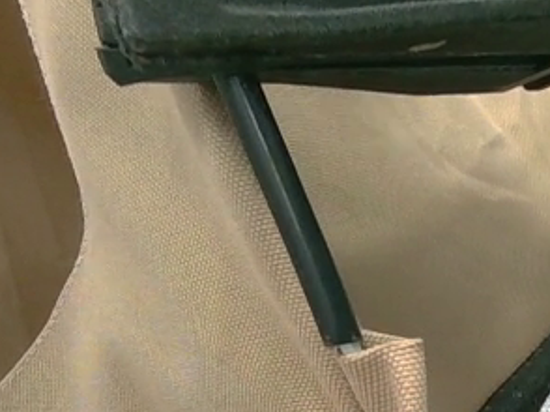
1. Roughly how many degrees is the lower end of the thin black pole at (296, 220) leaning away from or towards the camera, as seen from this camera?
towards by 6 degrees
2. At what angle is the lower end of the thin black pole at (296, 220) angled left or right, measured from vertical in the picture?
right by 23 degrees
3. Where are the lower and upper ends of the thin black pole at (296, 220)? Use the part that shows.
(351, 352) and (234, 73)
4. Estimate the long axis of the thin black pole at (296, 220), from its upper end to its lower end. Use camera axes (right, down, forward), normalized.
[0.38, 0.92, -0.12]
